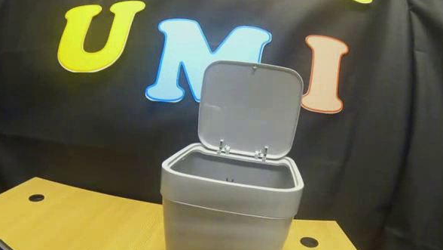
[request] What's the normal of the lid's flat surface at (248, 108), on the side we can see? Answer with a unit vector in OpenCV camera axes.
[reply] (-0.15, 0.20, -0.97)
